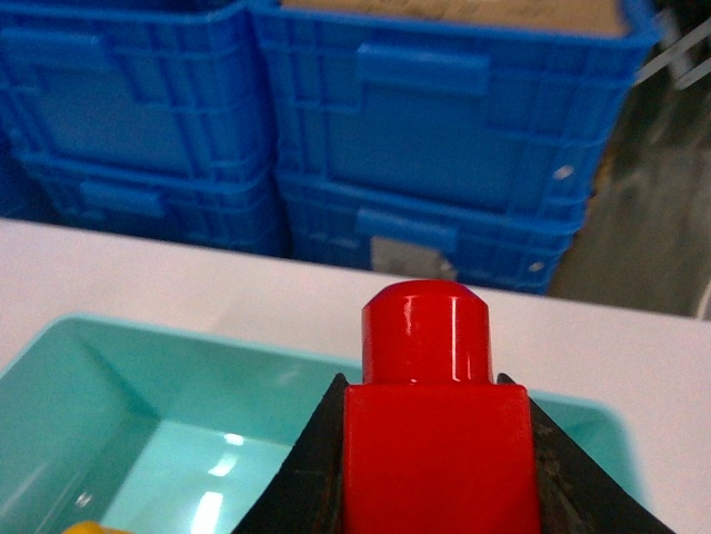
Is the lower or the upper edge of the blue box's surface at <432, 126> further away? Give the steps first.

Normal (right, down, forward): (-0.35, 0.66, -0.67)
Result: the lower edge

